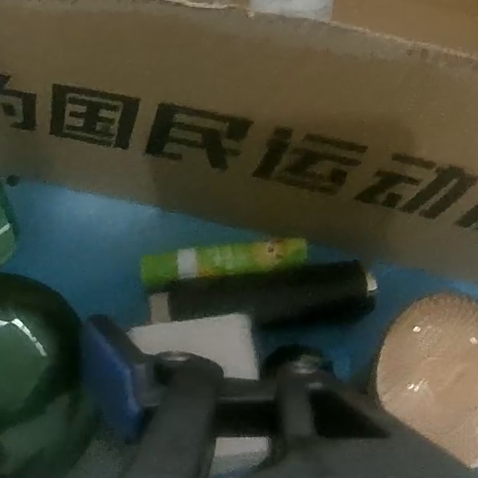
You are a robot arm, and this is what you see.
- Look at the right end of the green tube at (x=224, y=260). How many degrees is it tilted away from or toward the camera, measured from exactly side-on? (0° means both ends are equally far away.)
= Away by 6 degrees.
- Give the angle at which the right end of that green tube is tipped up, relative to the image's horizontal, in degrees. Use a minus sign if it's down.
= 7
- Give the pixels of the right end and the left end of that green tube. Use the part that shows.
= (x=308, y=249) and (x=140, y=270)
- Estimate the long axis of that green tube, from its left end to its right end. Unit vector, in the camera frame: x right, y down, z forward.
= (0.98, -0.12, 0.14)
